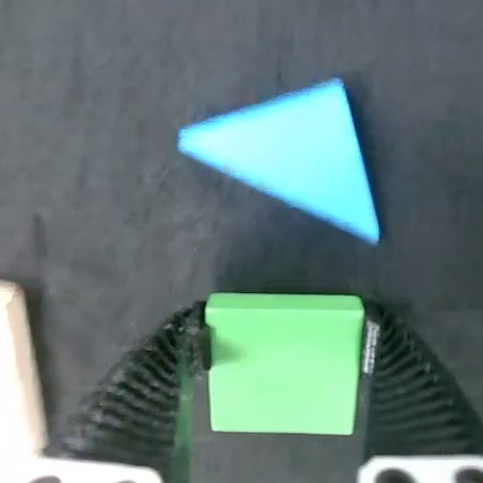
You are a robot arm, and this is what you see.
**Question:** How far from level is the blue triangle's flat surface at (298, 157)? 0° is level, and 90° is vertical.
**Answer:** 2°

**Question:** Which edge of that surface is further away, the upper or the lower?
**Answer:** lower

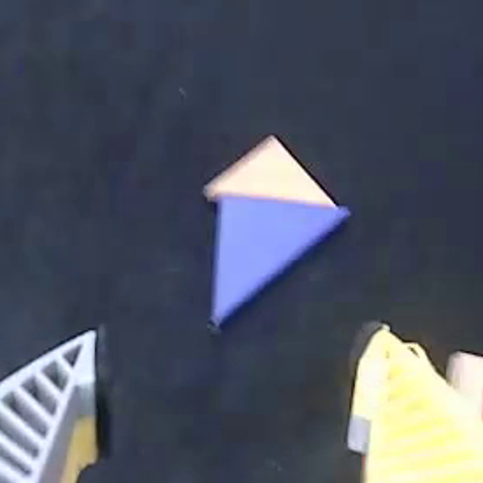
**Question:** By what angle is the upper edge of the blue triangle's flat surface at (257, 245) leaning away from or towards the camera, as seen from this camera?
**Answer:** 18° away

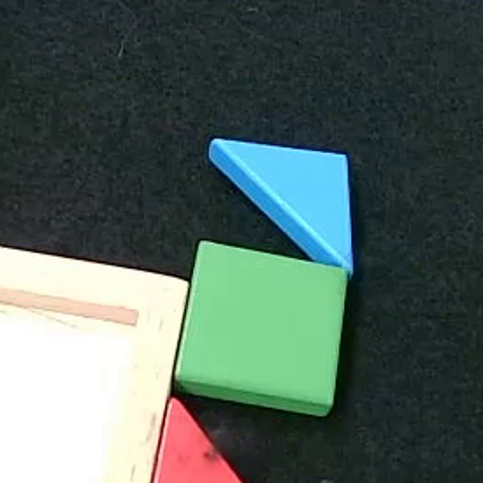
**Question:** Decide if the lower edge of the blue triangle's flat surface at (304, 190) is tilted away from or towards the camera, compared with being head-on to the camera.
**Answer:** towards

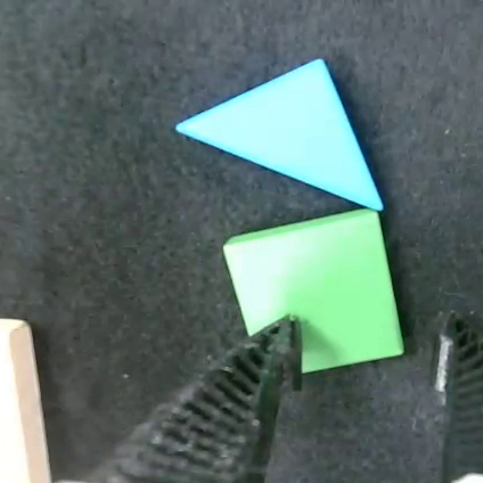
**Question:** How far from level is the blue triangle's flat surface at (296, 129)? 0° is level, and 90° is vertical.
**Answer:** 4°

